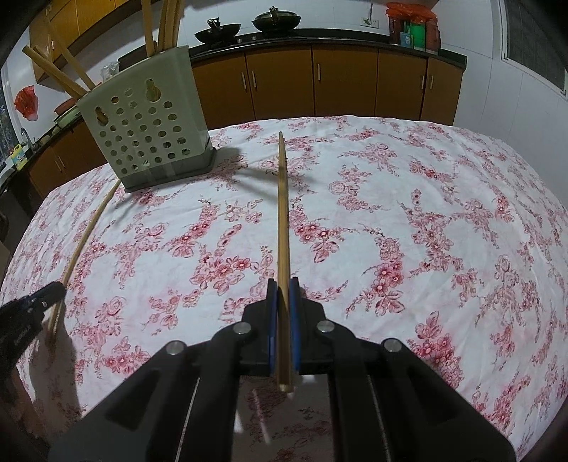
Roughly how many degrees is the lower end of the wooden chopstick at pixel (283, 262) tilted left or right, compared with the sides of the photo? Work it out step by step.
Ends: lower (285, 392); upper (282, 131)
Result: right by 1°
